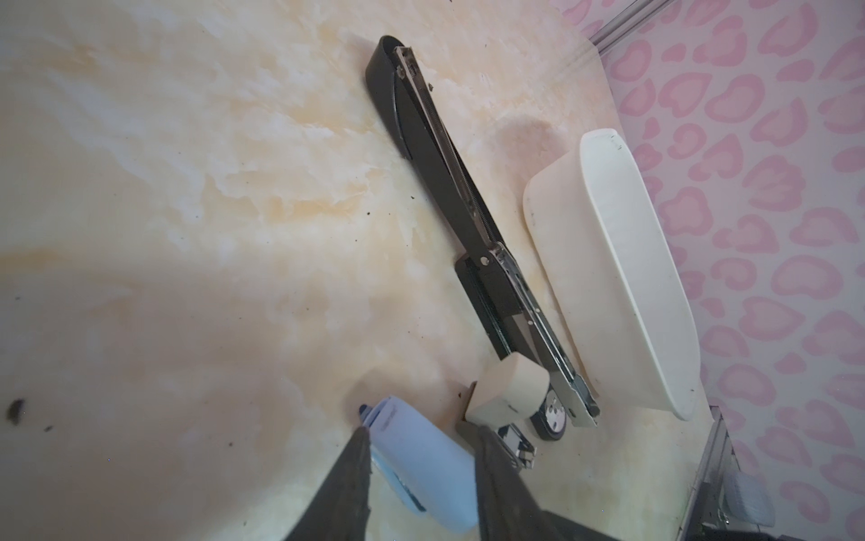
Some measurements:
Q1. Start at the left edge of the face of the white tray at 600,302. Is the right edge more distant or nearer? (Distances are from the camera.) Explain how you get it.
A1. Normal (right, down, forward): [-0.76, 0.37, -0.53]
Result: Nearer.

